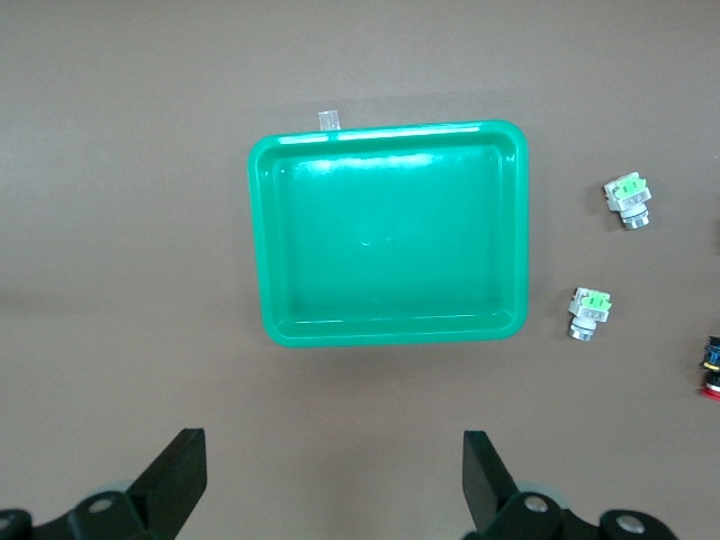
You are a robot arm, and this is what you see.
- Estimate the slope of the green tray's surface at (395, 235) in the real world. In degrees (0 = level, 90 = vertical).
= 1°
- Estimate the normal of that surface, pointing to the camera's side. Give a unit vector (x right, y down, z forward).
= [-0.05, 0.20, -0.98]
